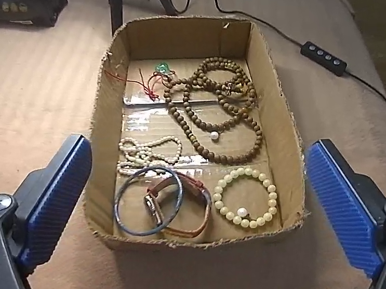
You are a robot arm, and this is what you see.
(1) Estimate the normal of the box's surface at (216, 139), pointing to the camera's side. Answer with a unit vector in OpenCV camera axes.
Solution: [-0.01, -0.53, -0.85]
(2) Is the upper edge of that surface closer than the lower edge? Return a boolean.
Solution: False
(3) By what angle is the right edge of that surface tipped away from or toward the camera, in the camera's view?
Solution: Away by 3°.
